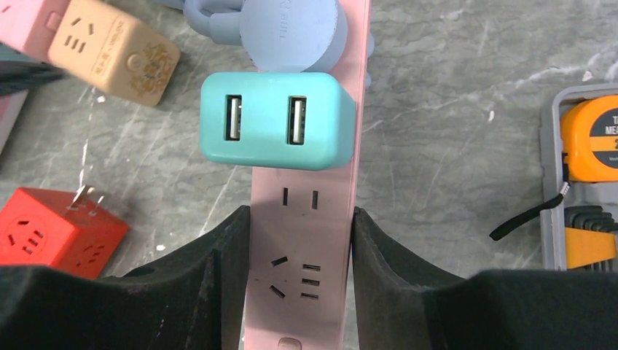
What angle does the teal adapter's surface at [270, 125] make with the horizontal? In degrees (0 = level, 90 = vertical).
4°

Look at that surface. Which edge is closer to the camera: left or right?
right

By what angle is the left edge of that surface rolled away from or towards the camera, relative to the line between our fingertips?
10° away

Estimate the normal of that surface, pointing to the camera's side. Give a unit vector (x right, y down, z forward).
x=-0.19, y=0.05, z=-0.98

